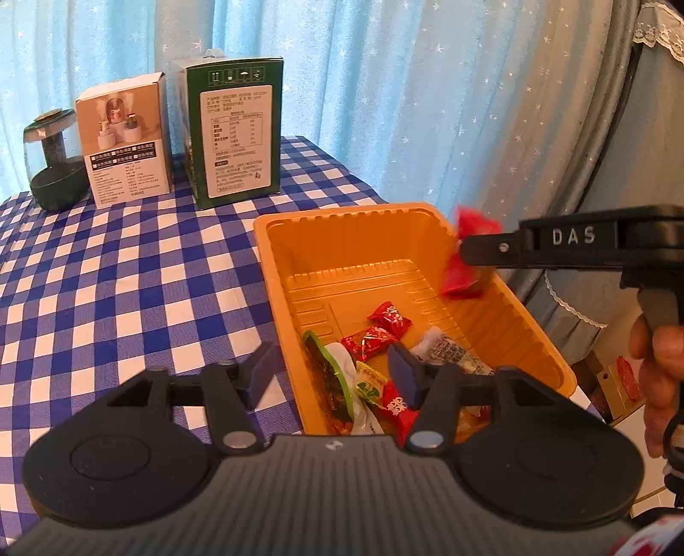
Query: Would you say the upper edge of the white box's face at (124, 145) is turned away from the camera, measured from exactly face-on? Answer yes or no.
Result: no
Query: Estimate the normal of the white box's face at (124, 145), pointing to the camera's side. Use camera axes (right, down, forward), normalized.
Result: (0.39, 0.64, -0.66)
